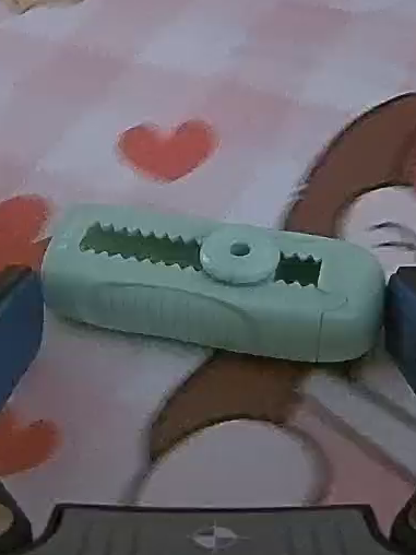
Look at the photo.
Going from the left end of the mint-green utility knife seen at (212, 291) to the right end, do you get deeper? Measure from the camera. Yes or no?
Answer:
No.
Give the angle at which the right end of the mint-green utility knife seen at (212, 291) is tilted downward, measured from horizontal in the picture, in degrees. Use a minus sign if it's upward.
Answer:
9
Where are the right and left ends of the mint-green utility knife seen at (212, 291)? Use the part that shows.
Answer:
(382, 316) and (42, 260)
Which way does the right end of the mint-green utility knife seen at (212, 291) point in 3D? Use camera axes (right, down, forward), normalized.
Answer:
[0.97, 0.16, -0.19]
